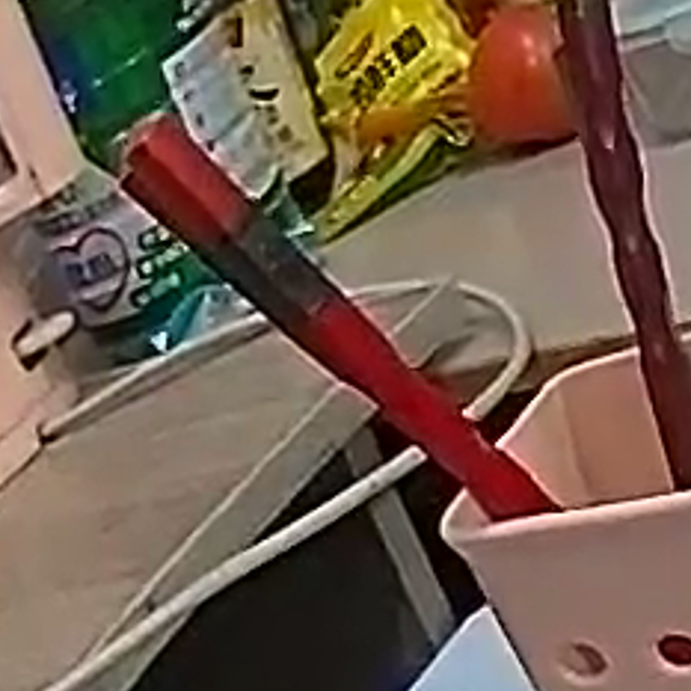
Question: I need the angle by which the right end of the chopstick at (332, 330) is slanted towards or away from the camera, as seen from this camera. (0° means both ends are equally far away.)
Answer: Away by 19°.

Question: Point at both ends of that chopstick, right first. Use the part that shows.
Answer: (546, 520) and (126, 137)

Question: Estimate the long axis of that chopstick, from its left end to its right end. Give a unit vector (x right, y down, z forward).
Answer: x=0.72, y=0.61, z=0.33

